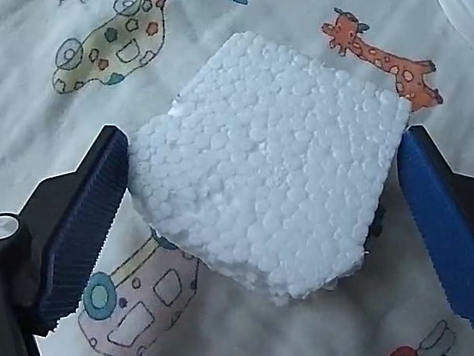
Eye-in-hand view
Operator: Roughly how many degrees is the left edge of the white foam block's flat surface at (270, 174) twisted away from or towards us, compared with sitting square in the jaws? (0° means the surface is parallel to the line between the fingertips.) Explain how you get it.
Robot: Normal (right, down, forward): x=-0.03, y=-0.31, z=-0.95
Line between the fingertips: x=1.00, y=0.01, z=-0.03
Result: 0°
